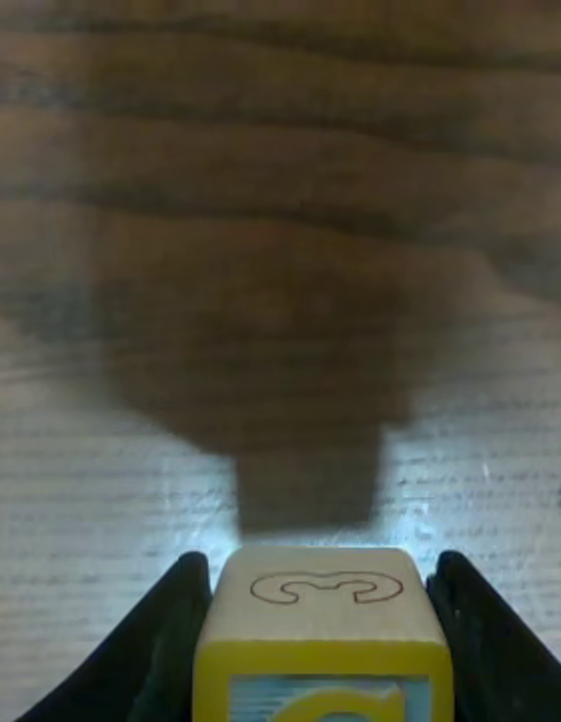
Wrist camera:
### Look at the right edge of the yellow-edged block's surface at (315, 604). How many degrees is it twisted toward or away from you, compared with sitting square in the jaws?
1 degree toward

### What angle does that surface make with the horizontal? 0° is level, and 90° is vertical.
81 degrees

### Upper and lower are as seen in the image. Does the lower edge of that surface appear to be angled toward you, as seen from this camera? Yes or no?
yes

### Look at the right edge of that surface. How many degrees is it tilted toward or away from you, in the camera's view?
0 degrees

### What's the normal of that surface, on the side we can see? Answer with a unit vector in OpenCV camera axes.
(-0.01, -0.99, -0.14)

